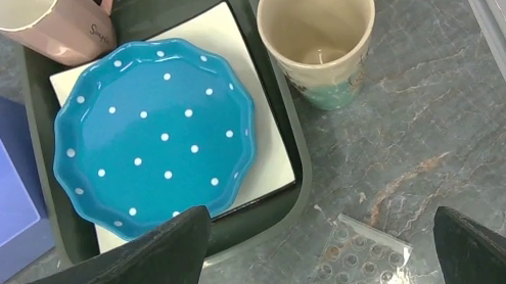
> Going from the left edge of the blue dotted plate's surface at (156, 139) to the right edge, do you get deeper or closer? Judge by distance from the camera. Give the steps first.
Normal (right, down, forward): [-0.20, -0.18, -0.96]
Result: Closer.
